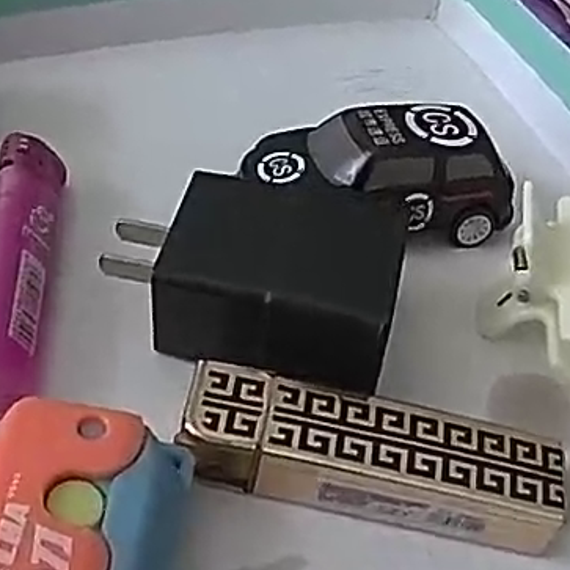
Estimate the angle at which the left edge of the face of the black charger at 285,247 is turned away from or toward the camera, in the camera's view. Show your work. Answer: Normal (right, down, forward): [0.04, -0.69, -0.72]
Result: toward by 3°
